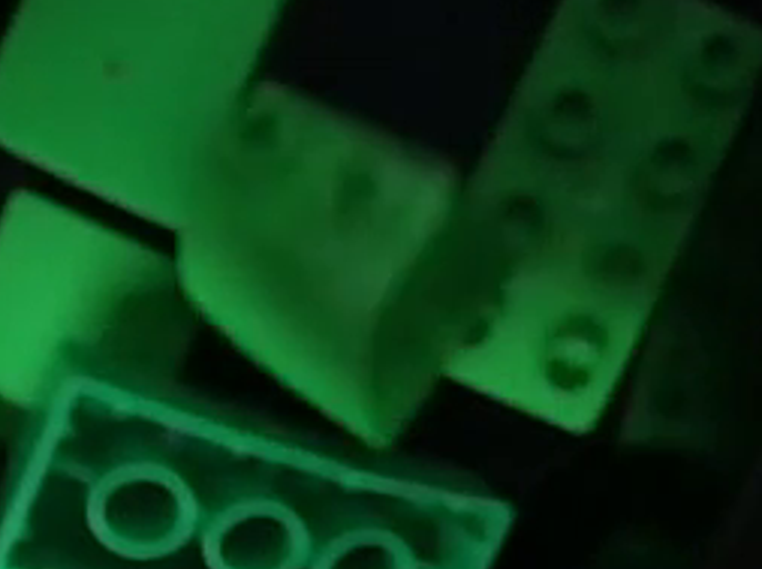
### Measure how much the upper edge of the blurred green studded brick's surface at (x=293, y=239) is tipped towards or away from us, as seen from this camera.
6° towards

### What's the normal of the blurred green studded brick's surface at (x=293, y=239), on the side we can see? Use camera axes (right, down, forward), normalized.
x=0.02, y=0.14, z=-0.99

